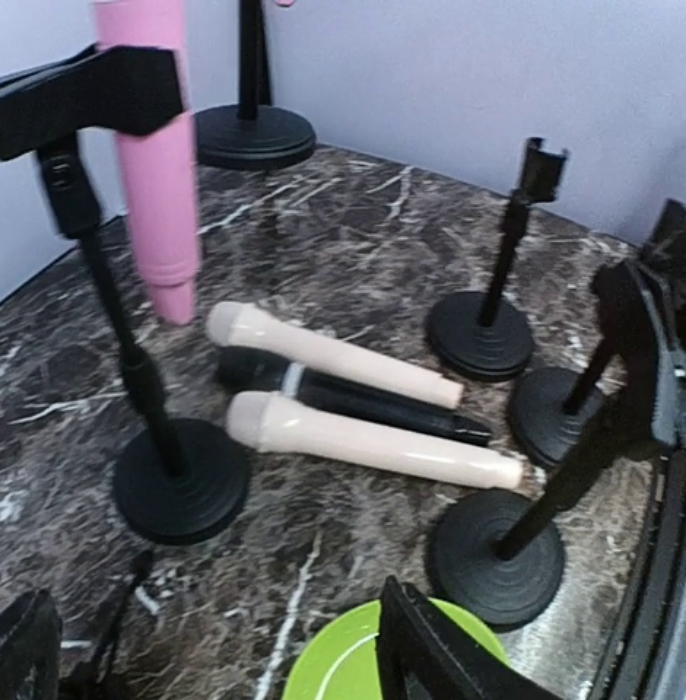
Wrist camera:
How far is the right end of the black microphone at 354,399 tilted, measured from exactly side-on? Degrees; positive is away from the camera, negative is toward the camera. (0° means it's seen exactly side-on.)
-1
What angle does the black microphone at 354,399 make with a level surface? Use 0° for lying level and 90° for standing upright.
5°
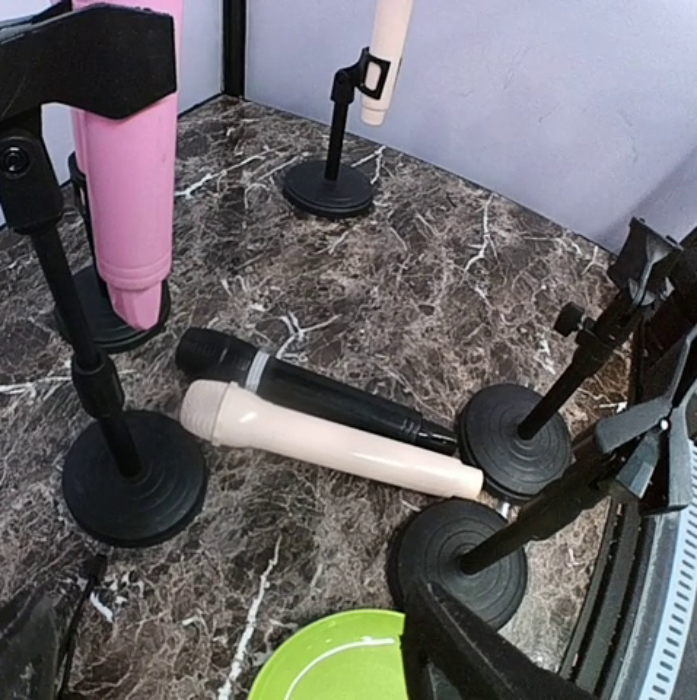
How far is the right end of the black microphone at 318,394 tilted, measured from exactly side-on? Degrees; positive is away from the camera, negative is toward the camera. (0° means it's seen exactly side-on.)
1
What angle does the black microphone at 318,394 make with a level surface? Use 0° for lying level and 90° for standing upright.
4°
